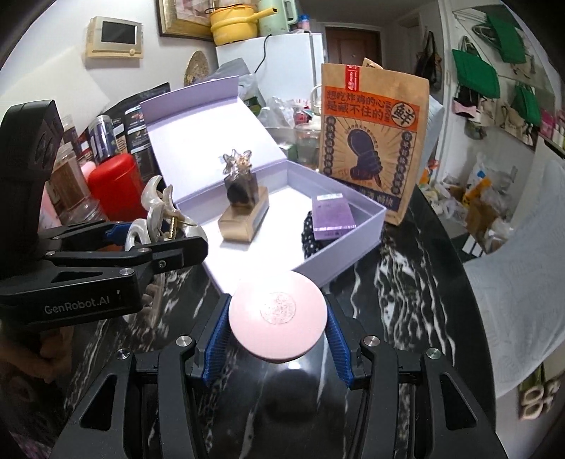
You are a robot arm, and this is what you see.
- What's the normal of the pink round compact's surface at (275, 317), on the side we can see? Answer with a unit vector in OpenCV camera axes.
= x=0.02, y=-0.68, z=-0.74
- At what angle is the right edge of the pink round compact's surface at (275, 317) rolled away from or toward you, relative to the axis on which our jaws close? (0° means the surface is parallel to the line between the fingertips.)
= 0 degrees.
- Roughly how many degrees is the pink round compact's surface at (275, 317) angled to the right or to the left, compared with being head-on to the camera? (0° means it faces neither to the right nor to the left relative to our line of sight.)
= 0 degrees.
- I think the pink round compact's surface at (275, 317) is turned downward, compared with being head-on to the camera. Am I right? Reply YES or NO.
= NO
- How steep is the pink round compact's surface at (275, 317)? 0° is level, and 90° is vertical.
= 9 degrees.
